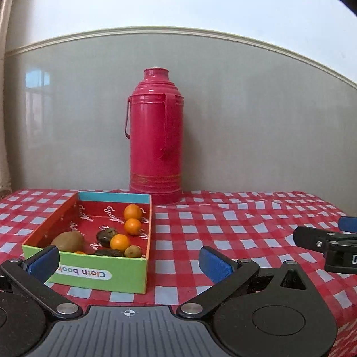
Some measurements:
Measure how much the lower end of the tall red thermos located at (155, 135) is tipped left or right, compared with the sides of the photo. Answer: right by 1 degree
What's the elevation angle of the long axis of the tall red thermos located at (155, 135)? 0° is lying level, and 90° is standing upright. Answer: 88 degrees
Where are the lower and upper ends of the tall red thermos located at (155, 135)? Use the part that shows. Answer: (155, 204) and (153, 67)
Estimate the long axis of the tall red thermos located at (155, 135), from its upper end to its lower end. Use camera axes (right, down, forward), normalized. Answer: (-0.04, 0.97, 0.24)
